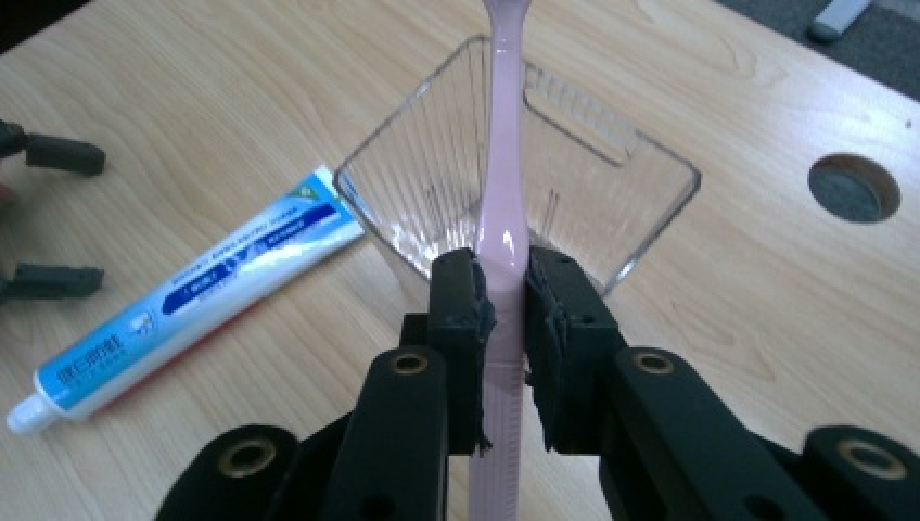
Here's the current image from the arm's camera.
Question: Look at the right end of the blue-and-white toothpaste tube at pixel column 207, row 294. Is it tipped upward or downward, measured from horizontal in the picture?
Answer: Up.

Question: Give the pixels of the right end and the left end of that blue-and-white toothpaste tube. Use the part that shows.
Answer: column 348, row 197 and column 10, row 429

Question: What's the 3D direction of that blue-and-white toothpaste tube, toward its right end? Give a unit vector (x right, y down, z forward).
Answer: (0.74, -0.60, 0.31)

